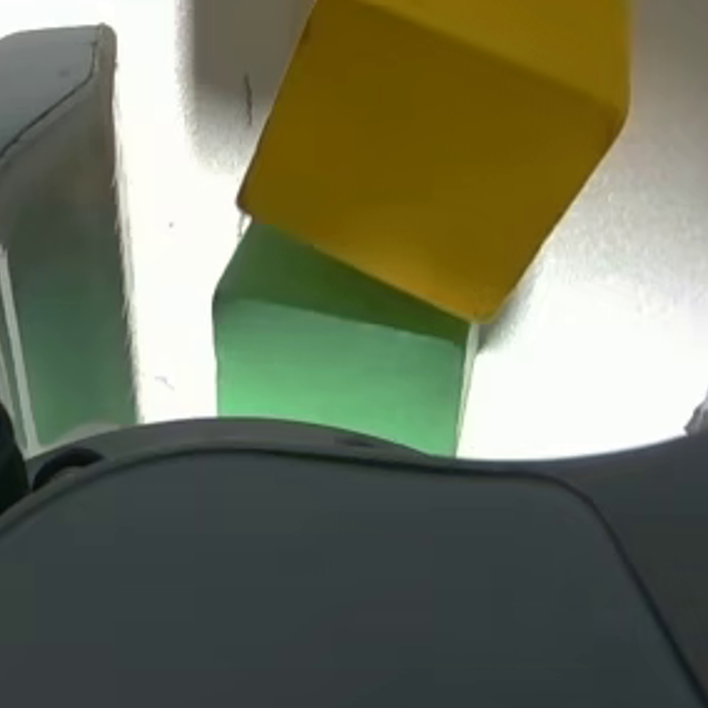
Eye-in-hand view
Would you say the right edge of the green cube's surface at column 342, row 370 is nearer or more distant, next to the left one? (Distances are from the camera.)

Nearer.

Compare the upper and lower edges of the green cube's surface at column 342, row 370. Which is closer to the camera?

Upper.

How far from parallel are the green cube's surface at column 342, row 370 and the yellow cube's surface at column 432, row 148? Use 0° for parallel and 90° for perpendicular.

3 degrees.

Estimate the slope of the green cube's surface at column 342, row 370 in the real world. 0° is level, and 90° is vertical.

2 degrees.

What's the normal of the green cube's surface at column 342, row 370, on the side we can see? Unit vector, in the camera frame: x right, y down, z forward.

x=-0.20, y=0.67, z=-0.72

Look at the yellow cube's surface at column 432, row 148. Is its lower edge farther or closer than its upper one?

Farther.

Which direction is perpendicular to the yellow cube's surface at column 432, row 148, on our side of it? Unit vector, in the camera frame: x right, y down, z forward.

x=-0.24, y=0.64, z=-0.73

